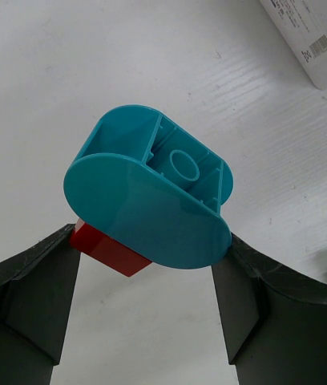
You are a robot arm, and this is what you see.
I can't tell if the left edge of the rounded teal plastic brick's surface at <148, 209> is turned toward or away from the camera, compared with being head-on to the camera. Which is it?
Away.
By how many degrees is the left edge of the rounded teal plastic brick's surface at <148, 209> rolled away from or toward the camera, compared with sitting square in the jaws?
Away by 12 deg.
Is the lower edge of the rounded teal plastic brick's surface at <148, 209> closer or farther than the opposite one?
Farther.
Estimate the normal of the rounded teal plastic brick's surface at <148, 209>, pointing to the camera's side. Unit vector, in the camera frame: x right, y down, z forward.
x=-0.19, y=0.67, z=-0.71
